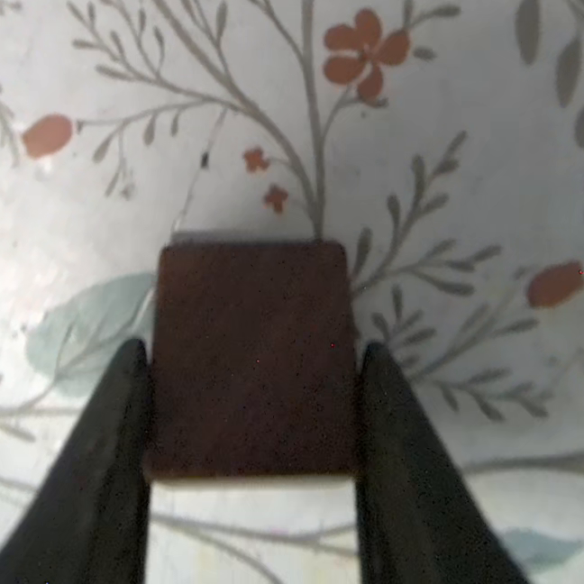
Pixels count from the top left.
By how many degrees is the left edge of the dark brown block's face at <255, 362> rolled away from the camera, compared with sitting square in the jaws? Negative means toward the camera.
-1
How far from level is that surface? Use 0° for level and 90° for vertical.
33 degrees
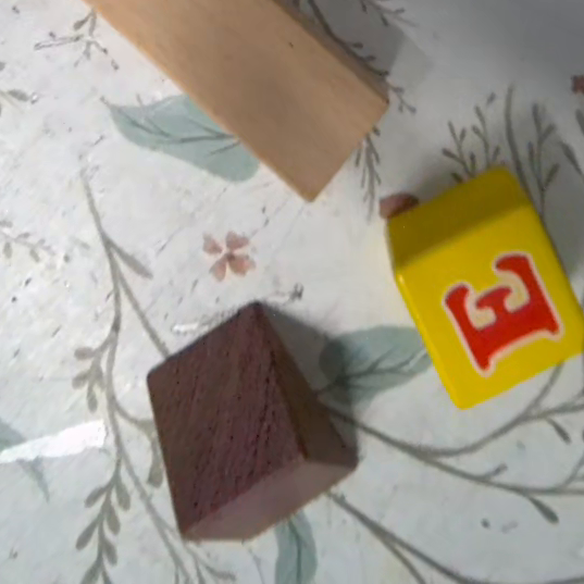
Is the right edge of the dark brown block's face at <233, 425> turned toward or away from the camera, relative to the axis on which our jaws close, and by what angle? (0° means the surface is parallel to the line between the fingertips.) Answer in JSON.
{"direction": "toward", "degrees": 26}
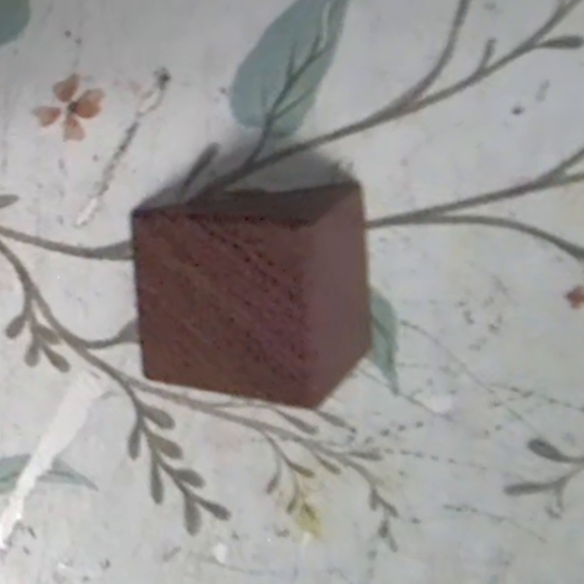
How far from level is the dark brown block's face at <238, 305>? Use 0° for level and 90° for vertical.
46 degrees
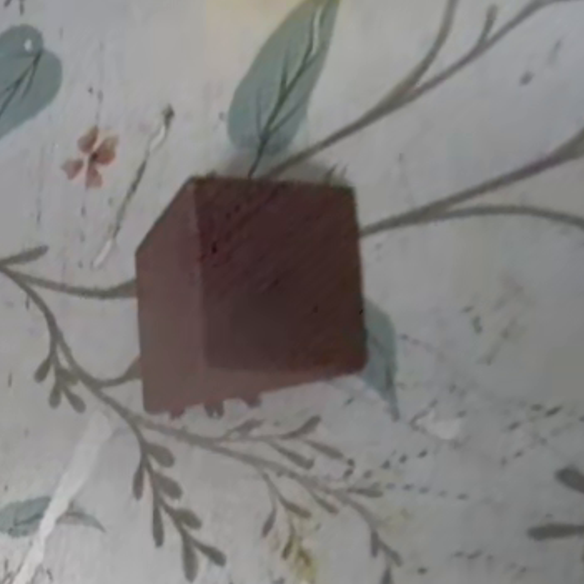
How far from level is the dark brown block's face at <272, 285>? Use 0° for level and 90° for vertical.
46 degrees
